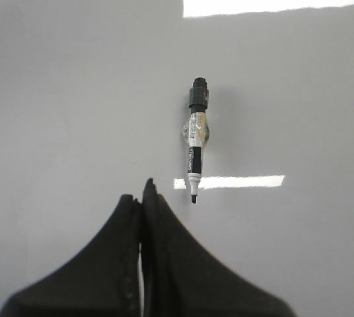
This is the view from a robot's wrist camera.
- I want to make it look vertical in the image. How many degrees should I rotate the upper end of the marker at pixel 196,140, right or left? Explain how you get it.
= Ends: upper 199,78; lower 193,203
Result: turn it left by 3 degrees
